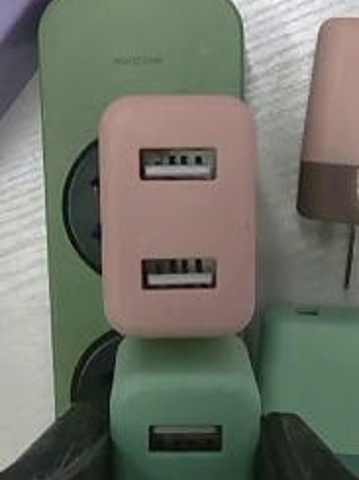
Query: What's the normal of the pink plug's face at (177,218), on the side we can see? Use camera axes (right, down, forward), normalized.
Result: [0.04, 0.05, -1.00]
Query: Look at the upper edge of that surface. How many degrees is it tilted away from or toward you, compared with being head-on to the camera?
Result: 1 degree toward.
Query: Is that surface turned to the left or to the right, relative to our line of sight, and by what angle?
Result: 2 degrees right.
